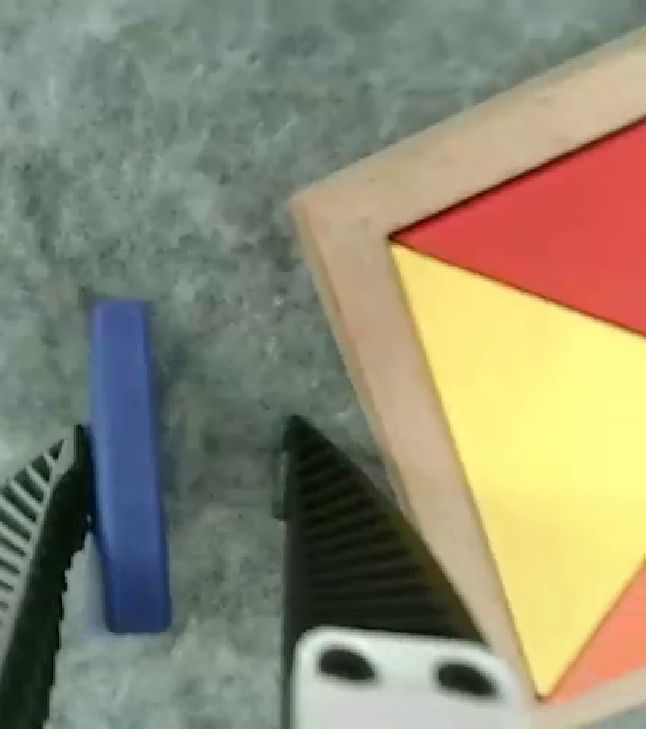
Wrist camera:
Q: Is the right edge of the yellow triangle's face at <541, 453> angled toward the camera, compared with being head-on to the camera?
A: no
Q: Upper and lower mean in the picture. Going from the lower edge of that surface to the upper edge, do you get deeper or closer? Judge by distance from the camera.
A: closer
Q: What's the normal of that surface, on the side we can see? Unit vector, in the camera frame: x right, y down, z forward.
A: [0.27, 0.35, -0.90]
